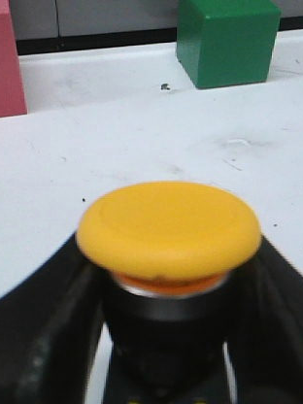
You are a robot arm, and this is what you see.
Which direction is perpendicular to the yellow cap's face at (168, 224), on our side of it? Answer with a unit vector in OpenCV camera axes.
(-0.03, -0.90, -0.43)

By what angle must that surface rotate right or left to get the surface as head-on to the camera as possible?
Turn it right by 2°.

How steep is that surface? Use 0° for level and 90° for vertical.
19°.

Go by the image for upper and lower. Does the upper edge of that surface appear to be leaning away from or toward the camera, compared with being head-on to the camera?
Away from the camera.

